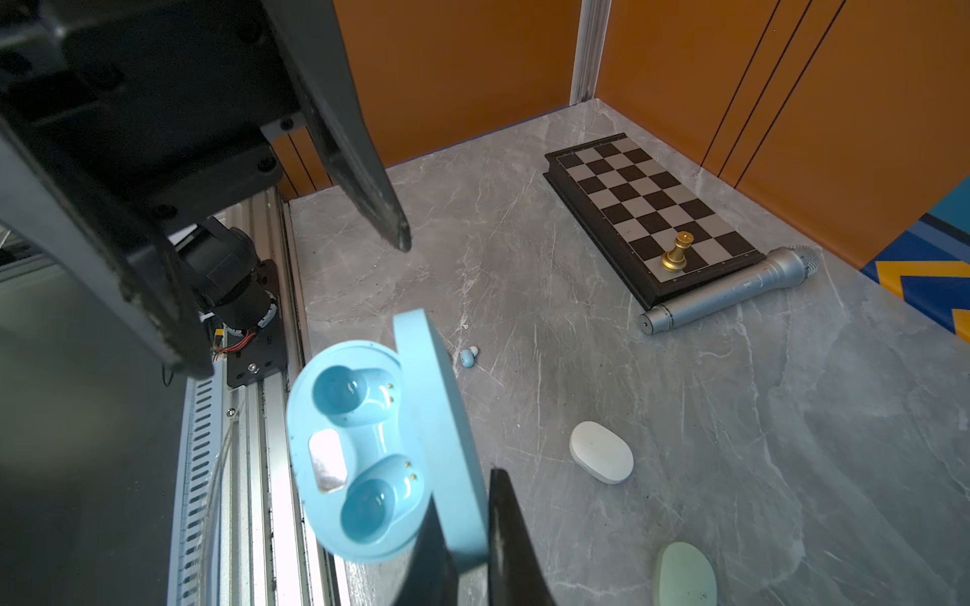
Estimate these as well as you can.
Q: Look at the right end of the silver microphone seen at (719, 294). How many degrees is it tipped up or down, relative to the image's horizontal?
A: 22° up.
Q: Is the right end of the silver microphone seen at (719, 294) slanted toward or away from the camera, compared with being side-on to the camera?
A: Away.
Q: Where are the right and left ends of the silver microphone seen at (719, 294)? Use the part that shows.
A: (820, 253) and (640, 326)
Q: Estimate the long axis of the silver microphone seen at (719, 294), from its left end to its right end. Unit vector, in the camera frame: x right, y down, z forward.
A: [0.94, -0.33, 0.10]
